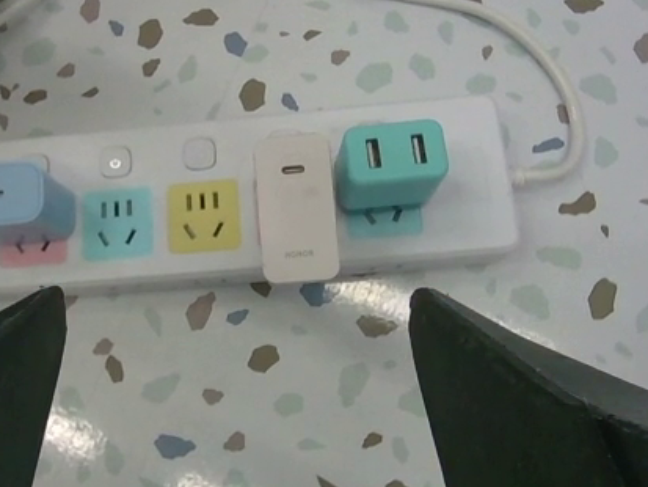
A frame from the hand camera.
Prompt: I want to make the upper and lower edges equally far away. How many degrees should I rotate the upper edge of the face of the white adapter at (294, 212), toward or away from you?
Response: turn it toward me by 7°

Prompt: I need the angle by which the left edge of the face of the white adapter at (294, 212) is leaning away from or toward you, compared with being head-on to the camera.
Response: 0°

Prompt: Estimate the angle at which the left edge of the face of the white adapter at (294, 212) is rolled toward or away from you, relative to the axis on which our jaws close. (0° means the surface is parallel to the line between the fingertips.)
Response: away from me by 4°

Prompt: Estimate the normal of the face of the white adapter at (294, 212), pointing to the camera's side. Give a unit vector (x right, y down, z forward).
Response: (0.05, -0.07, -1.00)

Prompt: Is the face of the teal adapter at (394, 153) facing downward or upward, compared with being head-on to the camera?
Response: upward

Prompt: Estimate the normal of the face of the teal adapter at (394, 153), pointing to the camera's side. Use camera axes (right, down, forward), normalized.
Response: (0.06, -0.24, -0.97)

